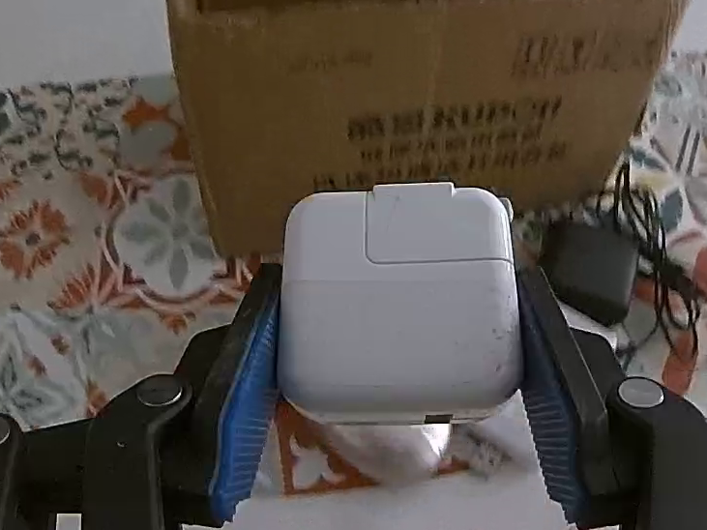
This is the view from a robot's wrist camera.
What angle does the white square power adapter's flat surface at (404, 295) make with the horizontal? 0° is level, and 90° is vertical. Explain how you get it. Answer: Normal (right, down, forward): [-0.09, -0.32, -0.94]
Up: [0.03, -0.54, -0.84]
Result: 16°
